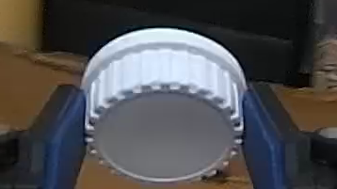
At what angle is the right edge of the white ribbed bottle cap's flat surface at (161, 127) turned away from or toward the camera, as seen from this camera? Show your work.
Normal (right, down, forward): (0.03, 0.54, -0.84)
Result: 2° away from the camera

